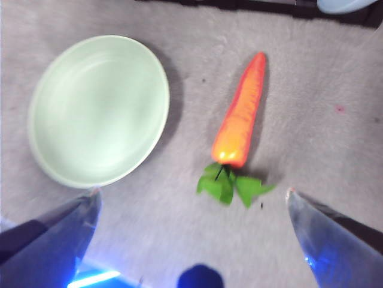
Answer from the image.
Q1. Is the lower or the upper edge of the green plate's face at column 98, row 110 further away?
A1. the upper edge

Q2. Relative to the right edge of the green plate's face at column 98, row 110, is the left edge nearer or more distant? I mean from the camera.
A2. more distant

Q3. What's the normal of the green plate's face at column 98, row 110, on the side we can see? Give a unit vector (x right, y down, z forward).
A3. [-0.26, -0.18, -0.95]

